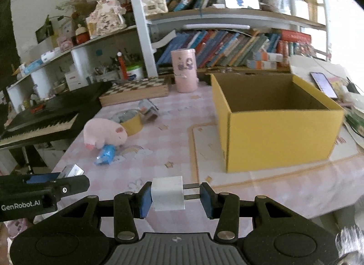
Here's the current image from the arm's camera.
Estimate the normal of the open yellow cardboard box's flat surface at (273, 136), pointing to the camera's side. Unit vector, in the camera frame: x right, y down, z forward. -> x=-0.04, y=0.57, z=-0.82
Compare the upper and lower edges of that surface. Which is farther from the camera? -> Lower.
